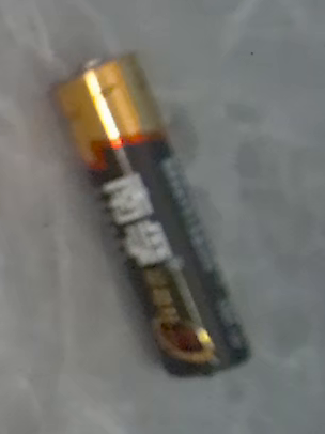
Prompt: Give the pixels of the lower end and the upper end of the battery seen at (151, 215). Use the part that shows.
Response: (215, 373) and (90, 63)

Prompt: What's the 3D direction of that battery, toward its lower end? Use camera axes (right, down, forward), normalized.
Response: [0.35, 0.93, 0.13]

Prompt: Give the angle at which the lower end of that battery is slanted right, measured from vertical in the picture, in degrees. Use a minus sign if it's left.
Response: 22

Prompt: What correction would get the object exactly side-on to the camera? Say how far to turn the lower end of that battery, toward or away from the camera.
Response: Turn it toward the camera by 7 deg.

